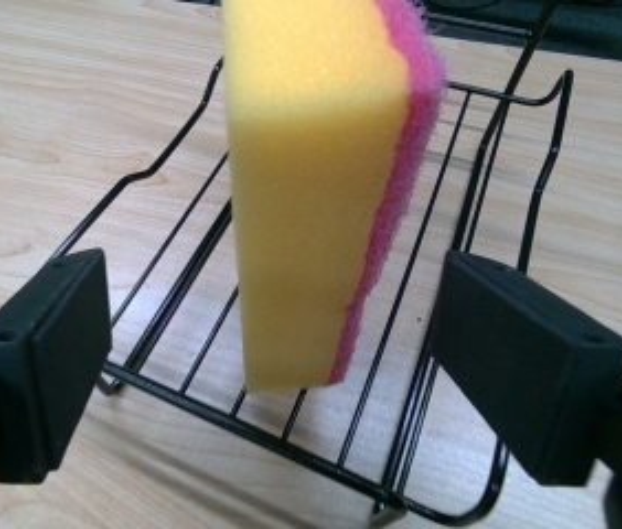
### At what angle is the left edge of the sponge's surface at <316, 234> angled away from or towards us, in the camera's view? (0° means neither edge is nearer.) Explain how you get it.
Normal (right, down, forward): x=0.05, y=0.82, z=-0.57
Result: Towards us by 6°.

